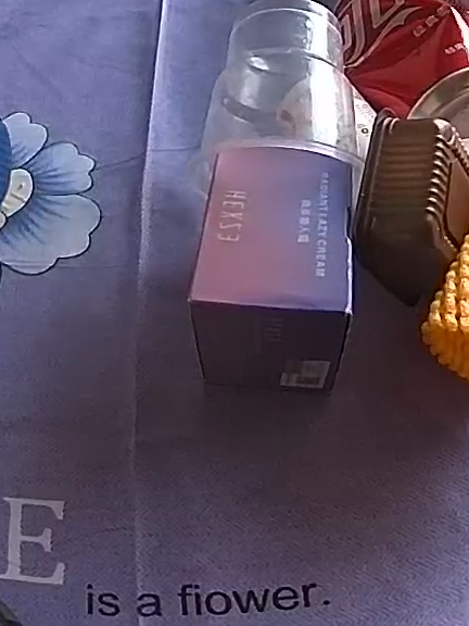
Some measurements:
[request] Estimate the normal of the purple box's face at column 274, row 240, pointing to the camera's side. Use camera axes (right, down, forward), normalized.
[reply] (-0.02, -0.46, -0.89)
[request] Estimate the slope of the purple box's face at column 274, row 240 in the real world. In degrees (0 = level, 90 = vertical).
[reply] 1 degree.
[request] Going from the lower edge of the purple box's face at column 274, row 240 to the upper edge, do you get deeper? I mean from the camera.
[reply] Yes.
